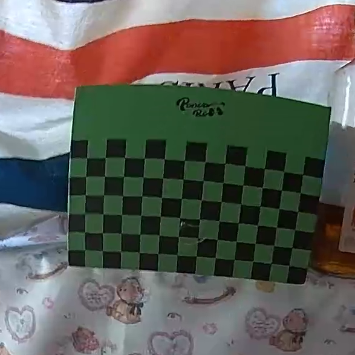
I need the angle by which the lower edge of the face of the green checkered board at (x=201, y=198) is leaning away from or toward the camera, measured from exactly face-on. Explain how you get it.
Normal (right, down, forward): (-0.05, 0.04, -1.00)
Result: Away from the camera by 5 deg.
